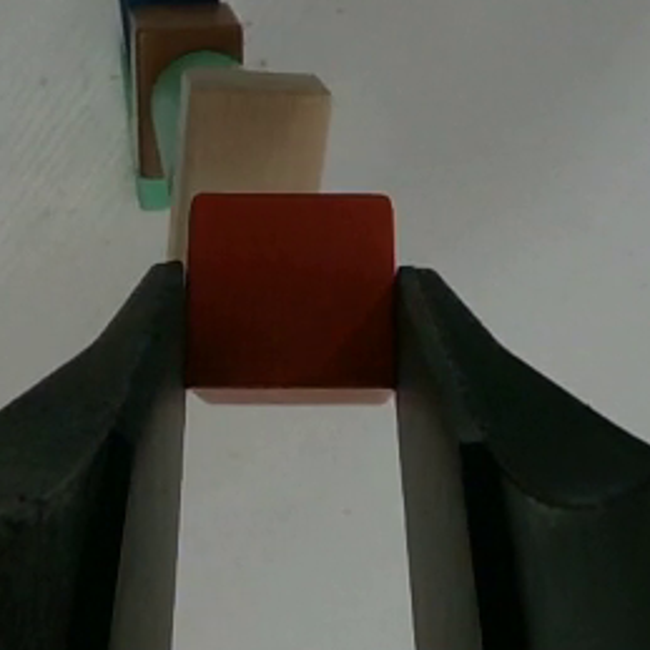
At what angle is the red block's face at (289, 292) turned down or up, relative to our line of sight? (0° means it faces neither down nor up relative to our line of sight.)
up by 9°
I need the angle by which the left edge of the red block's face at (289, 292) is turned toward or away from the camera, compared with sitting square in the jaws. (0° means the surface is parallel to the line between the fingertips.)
toward the camera by 3°
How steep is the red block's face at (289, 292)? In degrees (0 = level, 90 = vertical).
39°
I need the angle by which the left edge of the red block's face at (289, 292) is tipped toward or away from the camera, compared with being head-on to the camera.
toward the camera by 1°
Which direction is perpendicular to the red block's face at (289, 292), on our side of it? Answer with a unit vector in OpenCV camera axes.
(0.06, -0.12, -0.99)
